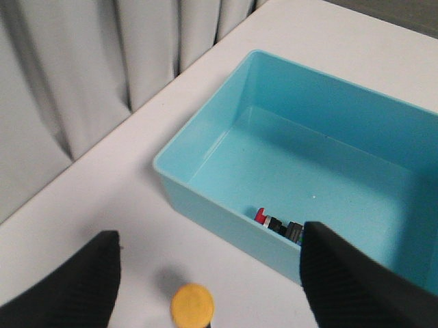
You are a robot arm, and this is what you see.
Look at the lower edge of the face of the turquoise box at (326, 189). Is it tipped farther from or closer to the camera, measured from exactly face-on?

closer to the camera

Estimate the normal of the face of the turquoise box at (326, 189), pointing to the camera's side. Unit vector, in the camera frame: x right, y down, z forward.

[0.00, -0.55, -0.83]

